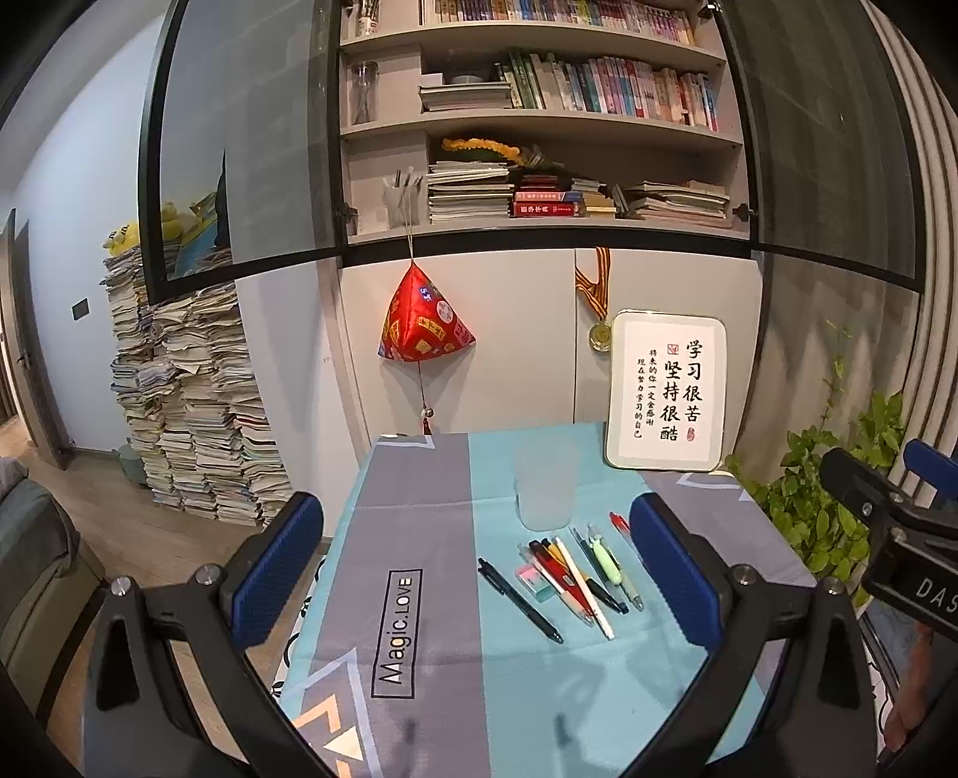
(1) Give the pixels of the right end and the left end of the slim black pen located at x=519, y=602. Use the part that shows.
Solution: x=562, y=642 and x=476, y=560
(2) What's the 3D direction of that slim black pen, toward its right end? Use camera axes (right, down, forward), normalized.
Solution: [0.56, 0.27, -0.78]
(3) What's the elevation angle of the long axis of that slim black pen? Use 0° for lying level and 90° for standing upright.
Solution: 1°
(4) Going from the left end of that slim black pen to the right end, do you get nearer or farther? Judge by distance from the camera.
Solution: nearer
